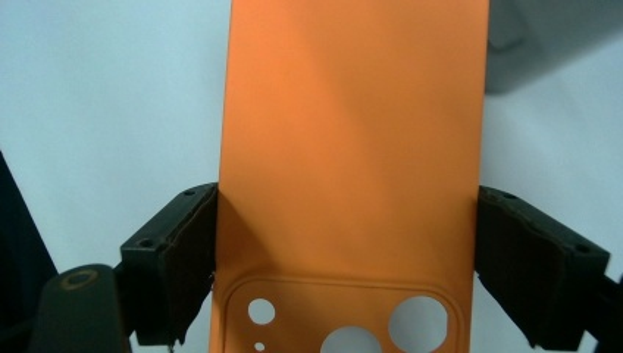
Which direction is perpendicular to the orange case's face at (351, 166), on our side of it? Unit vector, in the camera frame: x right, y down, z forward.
[0.00, -0.02, -1.00]
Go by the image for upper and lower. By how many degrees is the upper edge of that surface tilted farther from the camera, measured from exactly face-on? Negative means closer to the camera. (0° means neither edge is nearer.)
3
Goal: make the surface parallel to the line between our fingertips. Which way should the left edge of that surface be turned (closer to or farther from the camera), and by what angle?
Turn it 1 degree closer to the camera.
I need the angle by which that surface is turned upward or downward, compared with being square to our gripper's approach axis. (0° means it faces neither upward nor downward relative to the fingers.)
18 degrees up.
